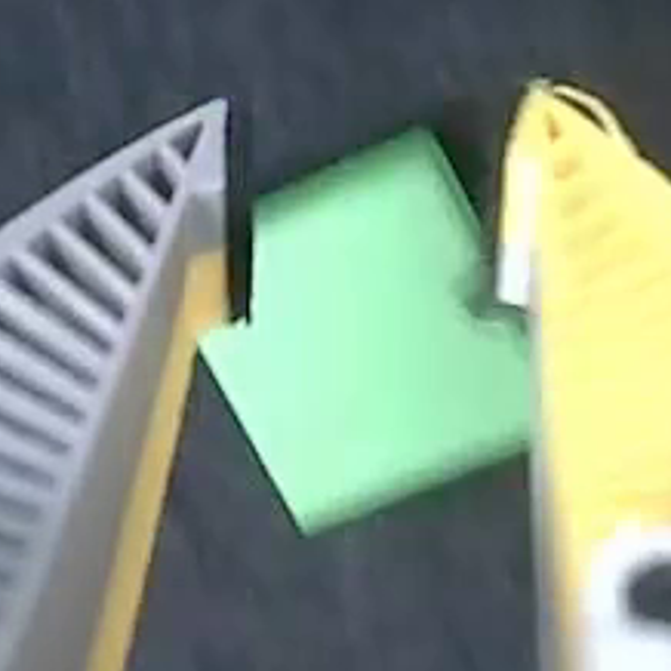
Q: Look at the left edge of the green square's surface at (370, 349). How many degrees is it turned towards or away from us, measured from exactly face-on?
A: away by 3°
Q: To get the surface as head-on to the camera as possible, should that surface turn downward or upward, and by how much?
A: turn it up by 32°
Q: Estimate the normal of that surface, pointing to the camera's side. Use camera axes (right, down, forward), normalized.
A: (-0.07, 0.52, -0.85)
